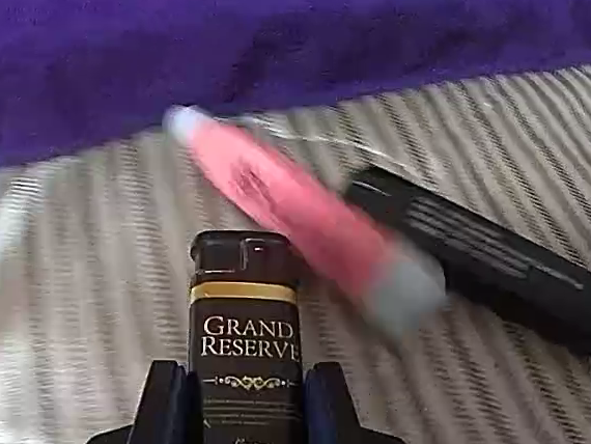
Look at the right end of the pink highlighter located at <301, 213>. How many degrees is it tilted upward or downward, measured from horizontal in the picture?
38 degrees downward
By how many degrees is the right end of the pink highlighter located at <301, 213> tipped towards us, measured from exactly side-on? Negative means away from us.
27
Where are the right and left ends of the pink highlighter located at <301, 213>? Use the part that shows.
<433, 316> and <168, 112>
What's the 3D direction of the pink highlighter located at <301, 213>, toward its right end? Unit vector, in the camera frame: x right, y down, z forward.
x=0.71, y=0.56, z=-0.42
